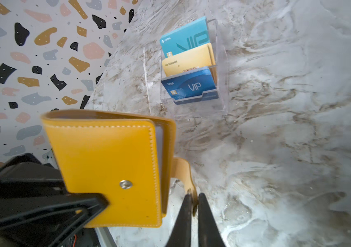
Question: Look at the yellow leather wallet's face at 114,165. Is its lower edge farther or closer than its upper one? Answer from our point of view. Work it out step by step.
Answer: Normal (right, down, forward): x=-0.09, y=0.43, z=-0.90
Result: Farther

